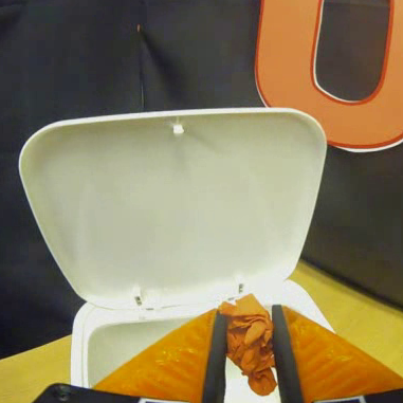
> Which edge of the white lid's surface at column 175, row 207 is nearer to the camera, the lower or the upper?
upper
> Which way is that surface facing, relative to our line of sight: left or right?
right
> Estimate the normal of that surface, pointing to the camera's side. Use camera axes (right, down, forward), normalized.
(0.19, 0.63, -0.76)
